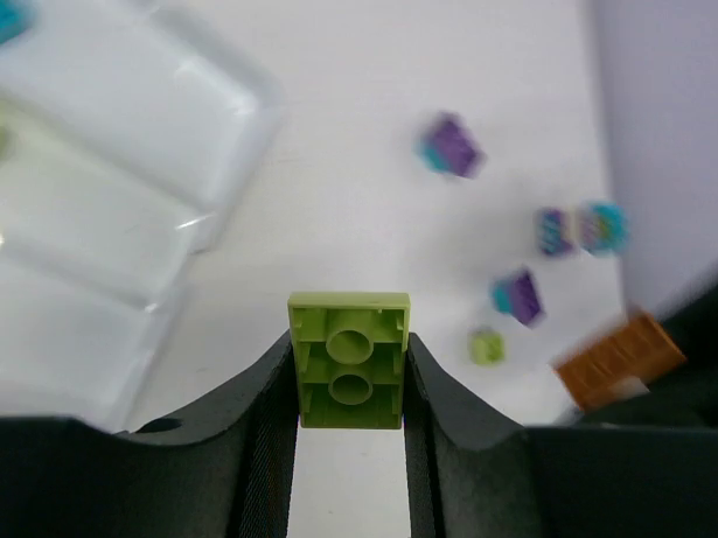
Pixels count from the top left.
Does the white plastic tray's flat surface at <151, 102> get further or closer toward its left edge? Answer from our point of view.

closer

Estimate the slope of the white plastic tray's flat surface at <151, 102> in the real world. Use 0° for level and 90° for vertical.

1 deg

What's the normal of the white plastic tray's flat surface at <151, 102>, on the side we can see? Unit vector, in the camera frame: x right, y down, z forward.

x=0.57, y=0.01, z=-0.82

